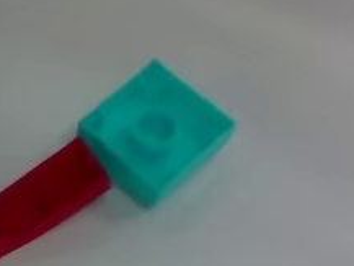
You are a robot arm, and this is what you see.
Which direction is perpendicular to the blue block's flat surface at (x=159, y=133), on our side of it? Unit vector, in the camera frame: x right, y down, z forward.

[0.19, -0.54, -0.82]

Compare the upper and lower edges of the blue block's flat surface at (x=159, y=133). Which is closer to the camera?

Lower

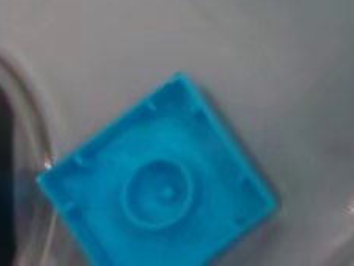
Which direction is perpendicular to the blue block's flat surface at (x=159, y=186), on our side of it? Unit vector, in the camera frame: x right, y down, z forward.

[-0.24, -0.07, -0.97]

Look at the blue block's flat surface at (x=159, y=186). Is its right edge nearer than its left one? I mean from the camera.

Yep

